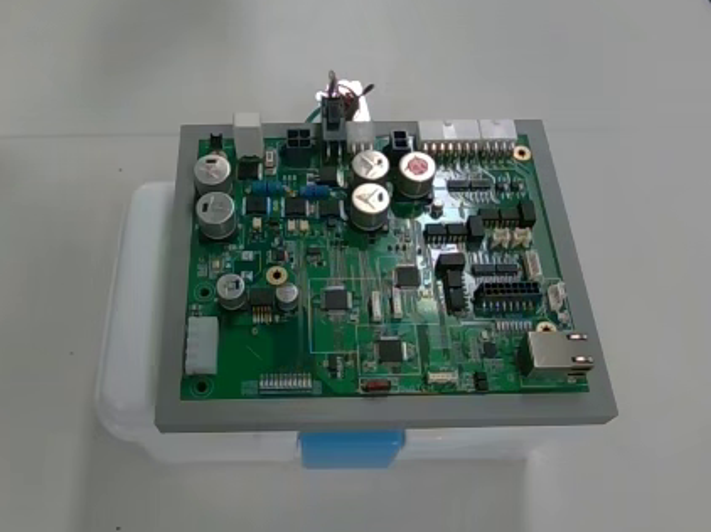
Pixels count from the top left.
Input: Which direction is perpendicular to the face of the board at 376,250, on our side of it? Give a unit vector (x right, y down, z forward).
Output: [0.07, -0.47, -0.88]
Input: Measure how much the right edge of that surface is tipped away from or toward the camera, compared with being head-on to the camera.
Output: 6° away
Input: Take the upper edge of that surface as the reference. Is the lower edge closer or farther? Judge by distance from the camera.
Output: Closer
